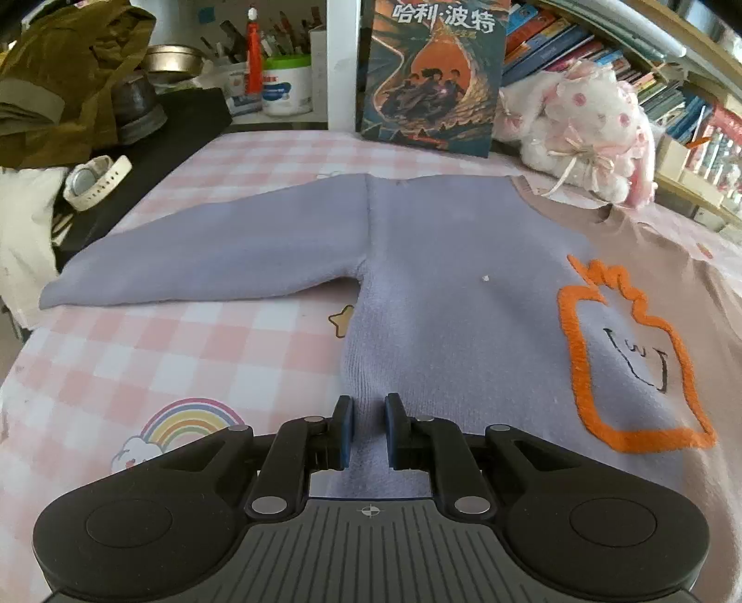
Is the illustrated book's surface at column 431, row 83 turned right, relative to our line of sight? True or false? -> false
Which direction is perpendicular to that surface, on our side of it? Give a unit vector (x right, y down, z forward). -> (-0.35, 0.47, -0.81)
